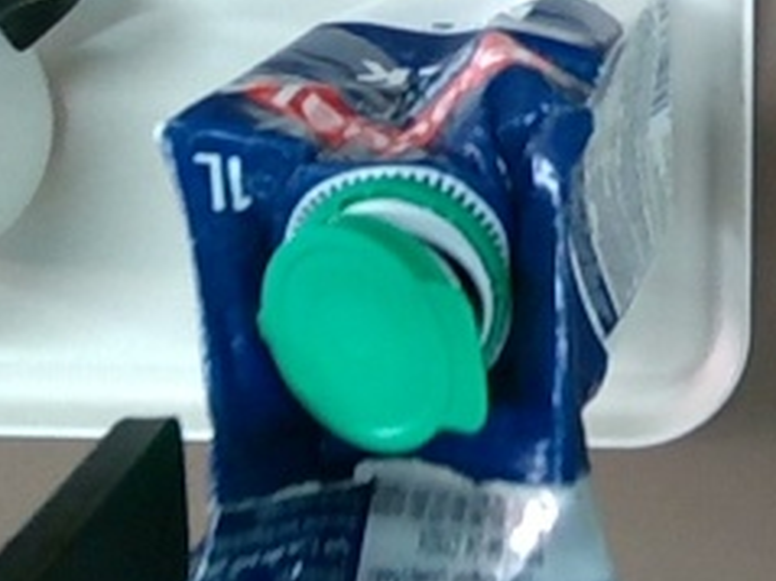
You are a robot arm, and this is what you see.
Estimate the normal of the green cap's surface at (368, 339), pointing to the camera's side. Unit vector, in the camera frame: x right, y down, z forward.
(-0.37, 0.33, -0.87)
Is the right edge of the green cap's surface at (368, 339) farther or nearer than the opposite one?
Nearer.
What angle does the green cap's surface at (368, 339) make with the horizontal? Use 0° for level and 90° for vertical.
9°.
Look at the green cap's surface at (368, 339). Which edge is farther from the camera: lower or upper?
Lower.
